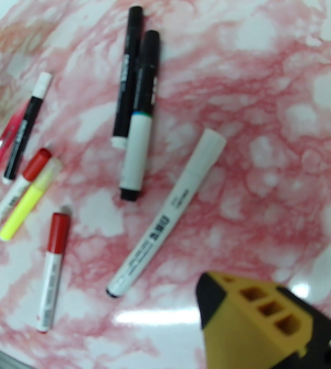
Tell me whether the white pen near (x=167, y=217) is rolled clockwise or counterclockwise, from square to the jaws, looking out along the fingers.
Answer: clockwise
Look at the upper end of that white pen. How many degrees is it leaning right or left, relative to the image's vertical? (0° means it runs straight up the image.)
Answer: right by 32 degrees
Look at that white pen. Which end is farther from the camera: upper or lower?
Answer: lower
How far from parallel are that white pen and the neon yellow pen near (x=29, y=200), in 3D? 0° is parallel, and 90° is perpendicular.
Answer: 15 degrees
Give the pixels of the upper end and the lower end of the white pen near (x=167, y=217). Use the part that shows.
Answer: (x=215, y=131) and (x=110, y=296)
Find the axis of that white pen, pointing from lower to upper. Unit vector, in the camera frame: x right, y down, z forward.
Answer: x=0.51, y=-0.86, z=-0.10
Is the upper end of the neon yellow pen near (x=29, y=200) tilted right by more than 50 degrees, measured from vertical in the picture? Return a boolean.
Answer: false
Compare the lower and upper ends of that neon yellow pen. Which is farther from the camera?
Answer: lower
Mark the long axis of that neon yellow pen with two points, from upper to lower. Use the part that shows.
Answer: (x=58, y=160) and (x=1, y=240)
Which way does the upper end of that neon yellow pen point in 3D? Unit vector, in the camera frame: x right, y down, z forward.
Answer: x=0.69, y=-0.70, z=-0.19
